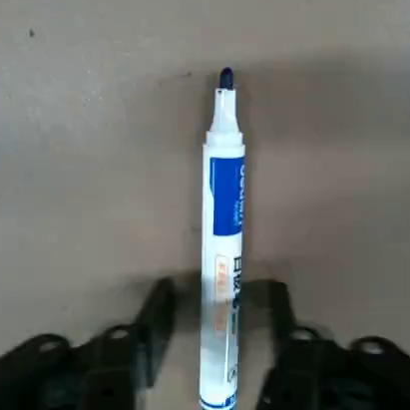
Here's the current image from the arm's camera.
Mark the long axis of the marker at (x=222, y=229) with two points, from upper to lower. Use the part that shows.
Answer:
(x=228, y=68) and (x=215, y=409)
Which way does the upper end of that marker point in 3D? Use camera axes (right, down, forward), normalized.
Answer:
(0.03, -0.98, -0.21)
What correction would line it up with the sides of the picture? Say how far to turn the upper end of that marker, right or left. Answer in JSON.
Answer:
{"turn": "left", "degrees": 2}
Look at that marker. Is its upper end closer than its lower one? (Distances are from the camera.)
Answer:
Yes
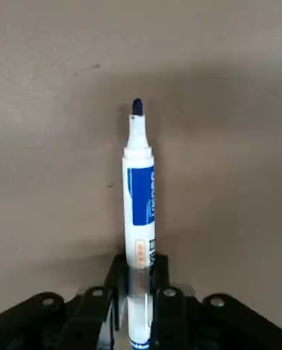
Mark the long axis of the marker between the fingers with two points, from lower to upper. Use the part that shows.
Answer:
(x=140, y=349) and (x=136, y=98)
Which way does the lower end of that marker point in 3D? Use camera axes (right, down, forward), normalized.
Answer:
(0.01, 0.97, 0.23)
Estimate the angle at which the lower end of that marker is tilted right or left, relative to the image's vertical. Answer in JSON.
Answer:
{"direction": "right", "degrees": 1}
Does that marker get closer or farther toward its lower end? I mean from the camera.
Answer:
Farther
